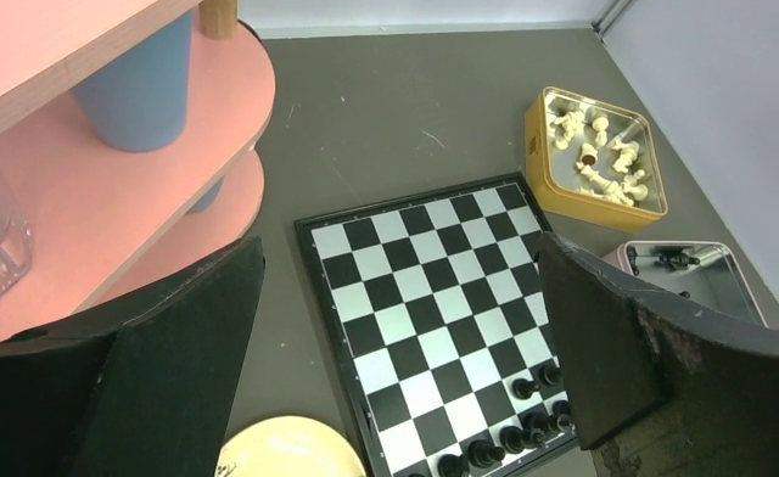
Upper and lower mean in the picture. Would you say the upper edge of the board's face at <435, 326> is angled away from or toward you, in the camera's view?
away from me
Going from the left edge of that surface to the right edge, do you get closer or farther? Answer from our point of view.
farther
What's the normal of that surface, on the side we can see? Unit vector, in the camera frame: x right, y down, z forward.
(0.26, -0.40, -0.88)
